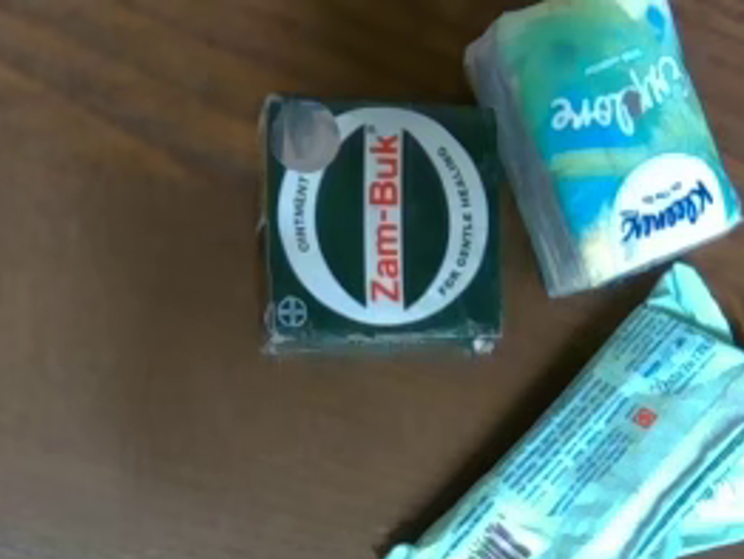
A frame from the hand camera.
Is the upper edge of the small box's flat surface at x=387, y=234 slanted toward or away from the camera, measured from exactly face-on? away from the camera
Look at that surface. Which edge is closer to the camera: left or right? the left edge
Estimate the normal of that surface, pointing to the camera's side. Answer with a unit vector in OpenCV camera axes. x=0.20, y=-0.19, z=-0.96
